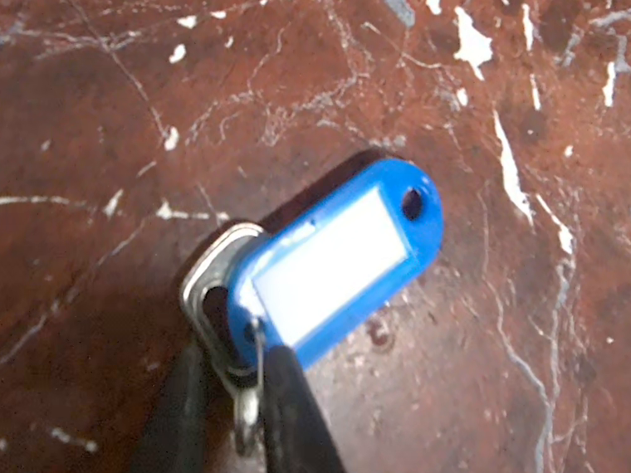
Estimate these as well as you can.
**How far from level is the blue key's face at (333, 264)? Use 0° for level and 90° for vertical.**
2°

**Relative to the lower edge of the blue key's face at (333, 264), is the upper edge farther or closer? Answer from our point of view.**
closer

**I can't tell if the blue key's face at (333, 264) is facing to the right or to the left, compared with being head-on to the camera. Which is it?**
right

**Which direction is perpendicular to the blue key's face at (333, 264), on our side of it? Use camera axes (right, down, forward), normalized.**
(0.43, 0.12, -0.90)

